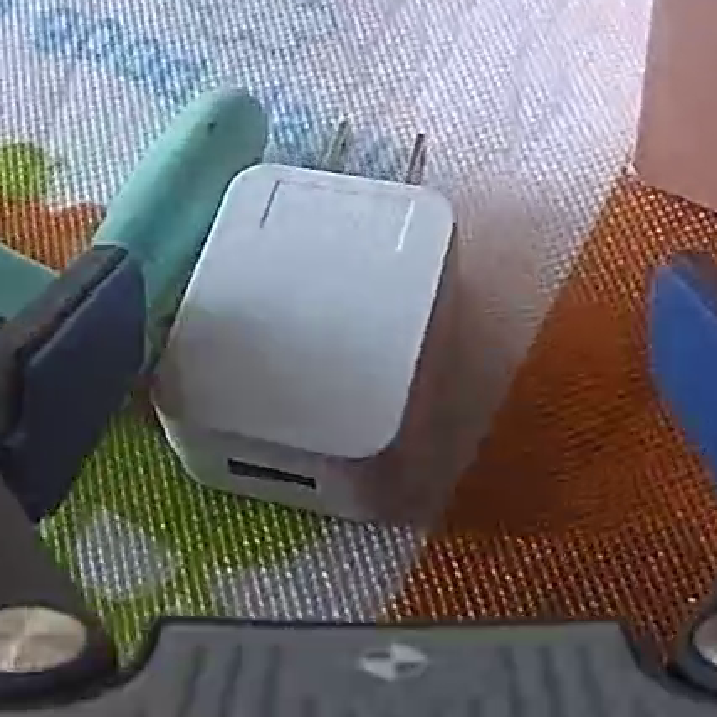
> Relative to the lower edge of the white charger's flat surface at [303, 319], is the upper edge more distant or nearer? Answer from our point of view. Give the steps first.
Normal (right, down, forward): x=-0.09, y=-0.49, z=-0.87
Result: more distant
